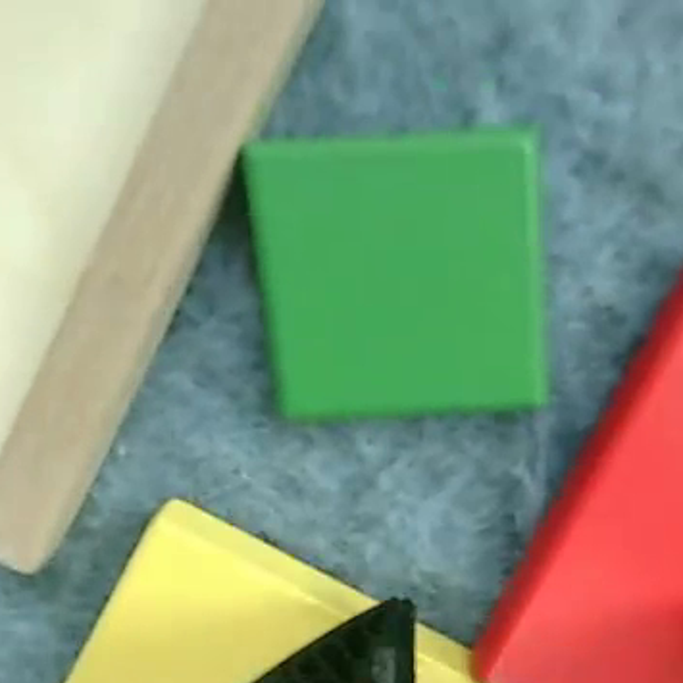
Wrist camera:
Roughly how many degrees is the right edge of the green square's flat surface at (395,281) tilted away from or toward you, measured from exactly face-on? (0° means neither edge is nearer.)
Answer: Toward me by 4 degrees.
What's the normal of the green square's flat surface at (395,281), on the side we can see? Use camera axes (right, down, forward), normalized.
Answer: [-0.12, 0.15, -0.98]
